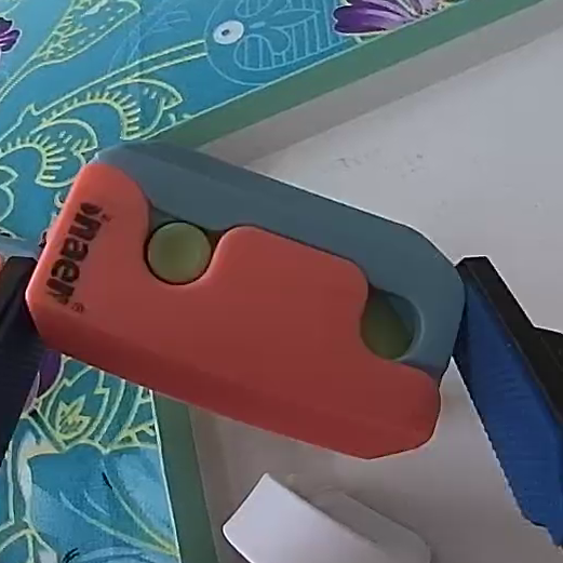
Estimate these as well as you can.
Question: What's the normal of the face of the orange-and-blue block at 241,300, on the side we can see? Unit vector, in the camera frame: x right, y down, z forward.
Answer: [0.13, -0.19, -0.97]

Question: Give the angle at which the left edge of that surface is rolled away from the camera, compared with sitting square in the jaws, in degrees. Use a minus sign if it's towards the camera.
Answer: -4

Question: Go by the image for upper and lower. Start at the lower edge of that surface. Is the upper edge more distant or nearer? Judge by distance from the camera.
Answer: More distant.

